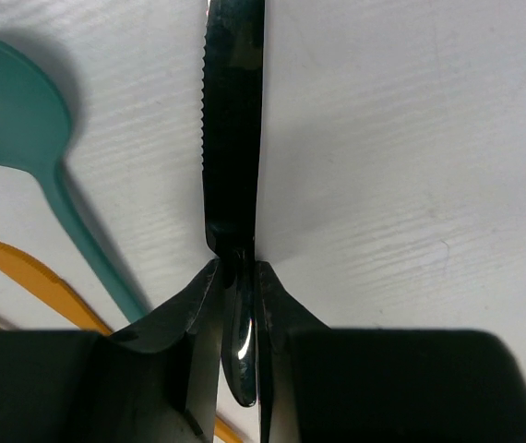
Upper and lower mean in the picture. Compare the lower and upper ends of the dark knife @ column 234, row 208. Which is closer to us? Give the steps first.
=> Ends: upper column 227, row 0; lower column 241, row 406
Axis, lower to upper (right, down, forward): (0.01, -0.88, -0.47)
Result: The upper end
